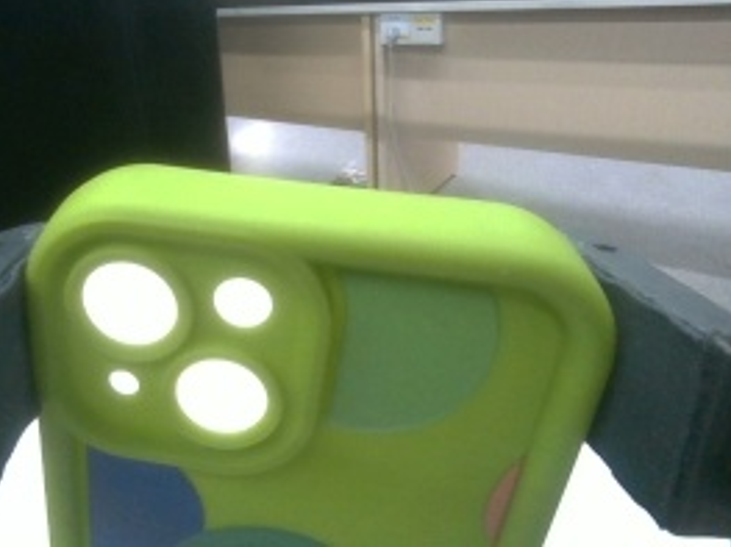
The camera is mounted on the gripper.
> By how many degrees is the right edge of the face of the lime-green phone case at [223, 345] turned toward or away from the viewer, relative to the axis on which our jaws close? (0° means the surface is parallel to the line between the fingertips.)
6° toward.
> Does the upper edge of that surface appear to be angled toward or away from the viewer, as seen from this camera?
Toward.
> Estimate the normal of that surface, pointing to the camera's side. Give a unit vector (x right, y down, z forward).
[0.10, 0.37, -0.92]
